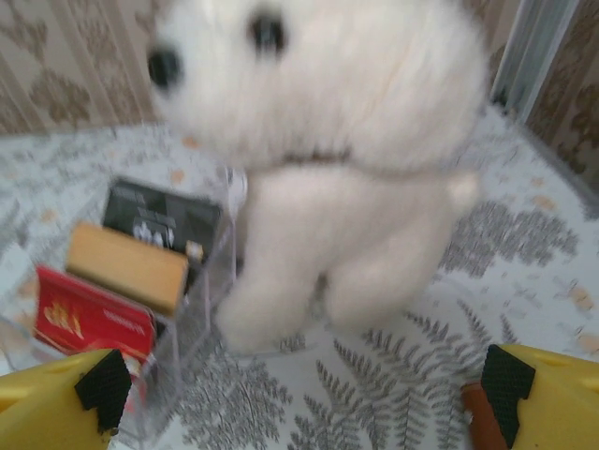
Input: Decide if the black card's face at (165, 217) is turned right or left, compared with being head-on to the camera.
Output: left
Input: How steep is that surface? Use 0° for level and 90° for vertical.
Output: 38°
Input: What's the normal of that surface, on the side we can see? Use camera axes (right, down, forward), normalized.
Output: x=-0.26, y=-0.15, z=-0.95
